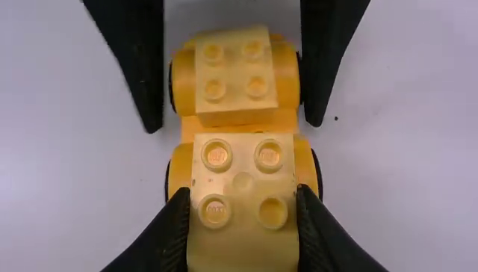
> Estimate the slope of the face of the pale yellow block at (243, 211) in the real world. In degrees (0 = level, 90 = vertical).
6°
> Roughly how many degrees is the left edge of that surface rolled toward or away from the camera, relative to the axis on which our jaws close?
0°
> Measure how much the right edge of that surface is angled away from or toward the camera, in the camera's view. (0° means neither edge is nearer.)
0°
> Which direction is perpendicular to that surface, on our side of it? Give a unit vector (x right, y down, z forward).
(-0.01, -0.18, -0.98)
